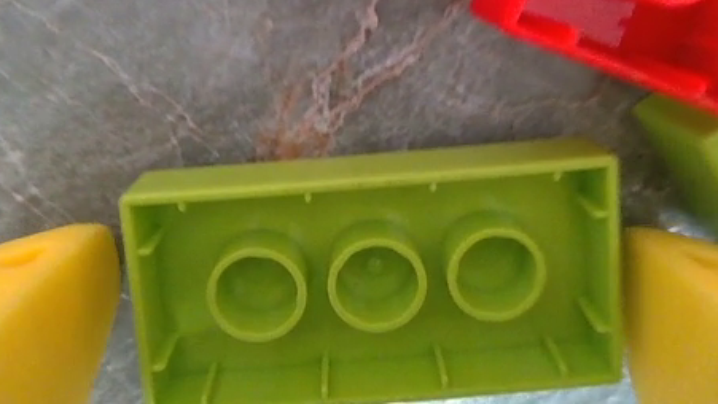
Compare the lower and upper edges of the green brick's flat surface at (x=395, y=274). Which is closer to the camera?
Upper.
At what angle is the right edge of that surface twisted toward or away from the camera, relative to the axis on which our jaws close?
Away by 2°.
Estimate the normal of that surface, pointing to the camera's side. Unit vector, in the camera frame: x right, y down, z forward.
(0.02, 0.38, -0.92)
